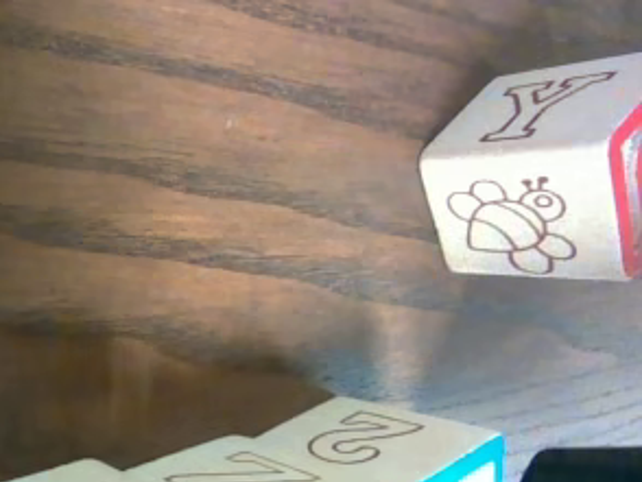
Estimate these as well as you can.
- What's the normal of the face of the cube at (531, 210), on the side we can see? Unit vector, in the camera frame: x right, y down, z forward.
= [-0.53, 0.55, -0.64]
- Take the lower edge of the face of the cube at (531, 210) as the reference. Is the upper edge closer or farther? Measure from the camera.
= Closer.
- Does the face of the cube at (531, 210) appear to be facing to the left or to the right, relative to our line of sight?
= Left.
